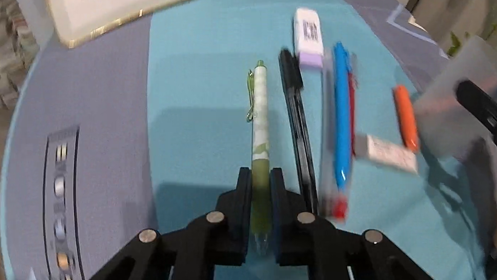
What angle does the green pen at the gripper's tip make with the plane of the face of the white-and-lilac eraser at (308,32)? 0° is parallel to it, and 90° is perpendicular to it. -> 7 deg
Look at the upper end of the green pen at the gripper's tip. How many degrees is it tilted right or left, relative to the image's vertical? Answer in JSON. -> {"direction": "left", "degrees": 1}
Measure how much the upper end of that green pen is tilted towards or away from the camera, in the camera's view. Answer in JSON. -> {"direction": "away", "degrees": 28}
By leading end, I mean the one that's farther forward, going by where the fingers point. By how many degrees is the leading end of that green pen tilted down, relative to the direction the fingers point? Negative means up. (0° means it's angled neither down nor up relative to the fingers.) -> -42
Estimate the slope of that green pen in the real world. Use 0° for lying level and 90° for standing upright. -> 2 deg
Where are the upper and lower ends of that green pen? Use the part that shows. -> (258,60) and (263,253)
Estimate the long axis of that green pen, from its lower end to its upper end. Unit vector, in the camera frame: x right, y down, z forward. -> (0.01, -0.89, 0.45)
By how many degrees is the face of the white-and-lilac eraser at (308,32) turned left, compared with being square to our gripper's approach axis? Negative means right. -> -7
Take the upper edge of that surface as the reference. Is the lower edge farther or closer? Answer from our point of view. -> closer
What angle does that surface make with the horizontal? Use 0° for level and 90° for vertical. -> 5 deg
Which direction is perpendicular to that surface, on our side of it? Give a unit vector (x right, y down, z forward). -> (0.04, -0.35, -0.94)
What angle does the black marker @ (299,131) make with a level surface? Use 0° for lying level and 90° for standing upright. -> 1 deg
